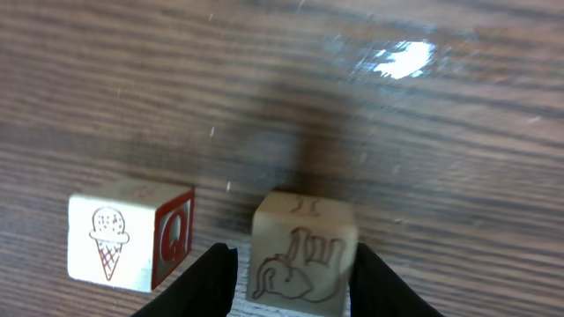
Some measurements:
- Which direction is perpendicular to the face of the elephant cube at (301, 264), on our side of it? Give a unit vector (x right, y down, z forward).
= [-0.14, 0.02, -0.99]
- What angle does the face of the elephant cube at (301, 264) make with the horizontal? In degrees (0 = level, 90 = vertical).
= 5 deg
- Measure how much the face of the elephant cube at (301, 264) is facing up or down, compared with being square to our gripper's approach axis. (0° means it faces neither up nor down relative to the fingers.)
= 25 deg up
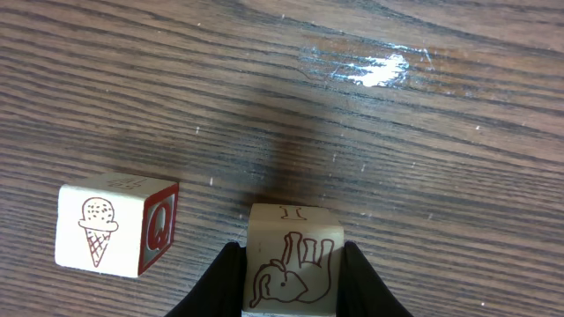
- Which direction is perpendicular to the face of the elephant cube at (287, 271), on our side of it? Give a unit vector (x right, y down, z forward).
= [-0.05, -0.05, -1.00]
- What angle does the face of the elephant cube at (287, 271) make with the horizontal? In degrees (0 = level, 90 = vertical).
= 9 deg
